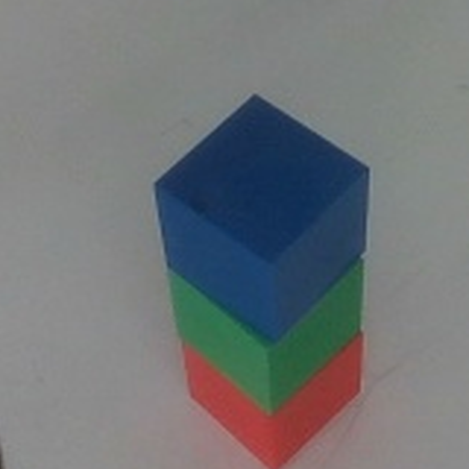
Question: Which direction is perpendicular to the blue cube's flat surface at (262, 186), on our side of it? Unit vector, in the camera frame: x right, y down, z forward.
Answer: (-0.07, -0.49, -0.87)

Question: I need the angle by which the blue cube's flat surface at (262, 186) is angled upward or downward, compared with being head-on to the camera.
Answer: Upward by 31 degrees

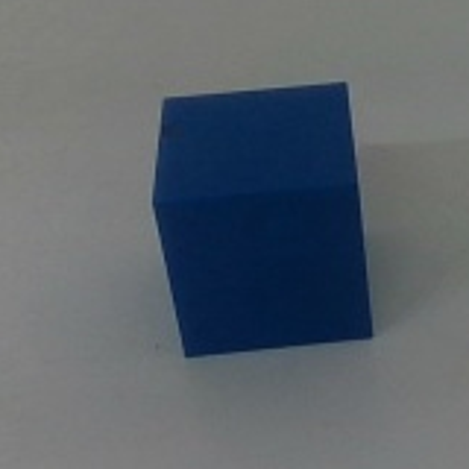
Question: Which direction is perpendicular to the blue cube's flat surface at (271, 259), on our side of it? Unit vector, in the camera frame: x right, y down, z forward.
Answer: (0.01, 0.60, -0.80)

